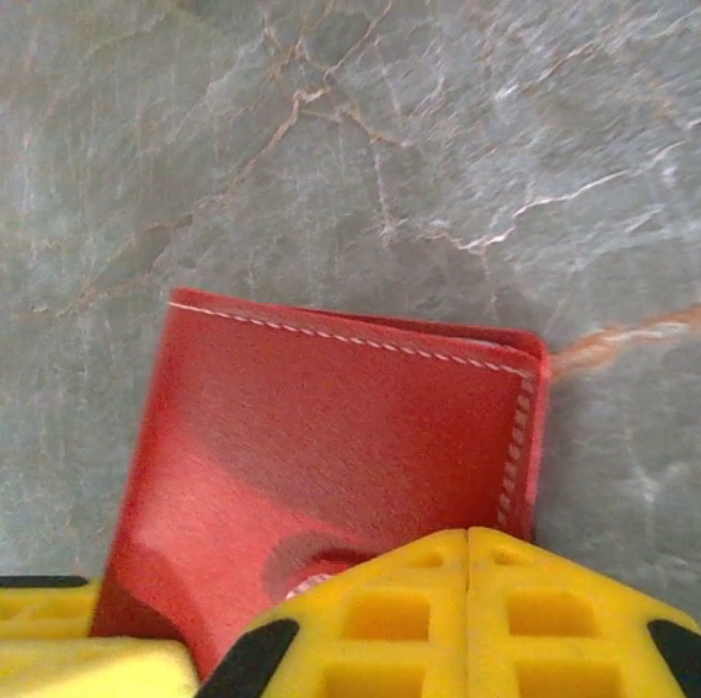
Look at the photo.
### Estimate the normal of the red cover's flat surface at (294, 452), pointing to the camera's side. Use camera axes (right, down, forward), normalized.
(-0.40, -0.11, -0.91)

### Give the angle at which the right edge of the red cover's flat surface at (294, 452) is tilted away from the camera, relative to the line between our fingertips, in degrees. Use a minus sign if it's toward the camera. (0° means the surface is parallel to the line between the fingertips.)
-12

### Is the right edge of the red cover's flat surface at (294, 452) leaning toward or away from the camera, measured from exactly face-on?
toward

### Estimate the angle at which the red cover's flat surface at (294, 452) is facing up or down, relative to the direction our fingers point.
up by 33°

